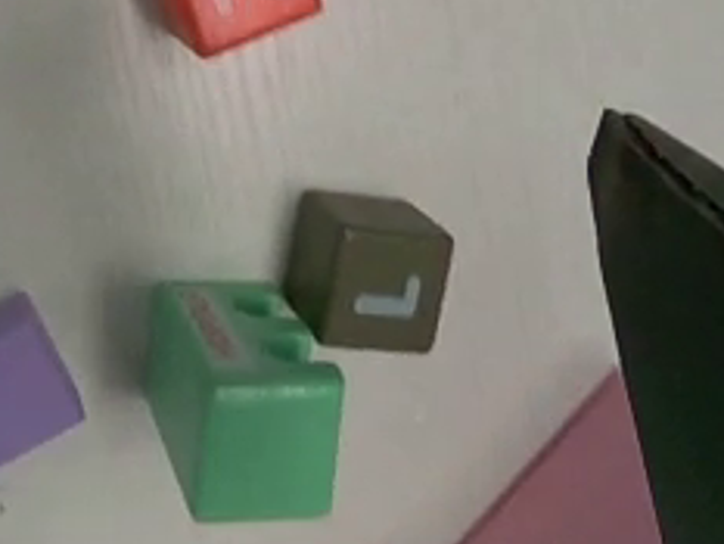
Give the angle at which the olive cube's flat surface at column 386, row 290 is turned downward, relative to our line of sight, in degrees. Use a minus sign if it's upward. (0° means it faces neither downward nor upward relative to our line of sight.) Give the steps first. Normal (right, down, forward): x=0.32, y=0.32, z=-0.89
Result: 21
